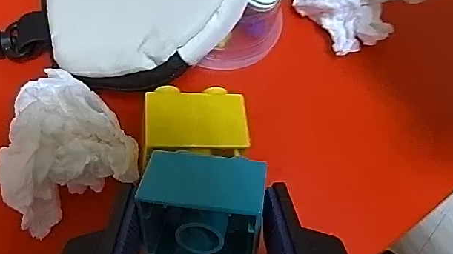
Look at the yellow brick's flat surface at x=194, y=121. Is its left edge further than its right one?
no

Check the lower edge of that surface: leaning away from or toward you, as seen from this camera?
toward

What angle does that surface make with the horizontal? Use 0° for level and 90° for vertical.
2 degrees

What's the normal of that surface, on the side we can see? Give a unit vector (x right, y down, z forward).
(0.19, -0.44, -0.88)

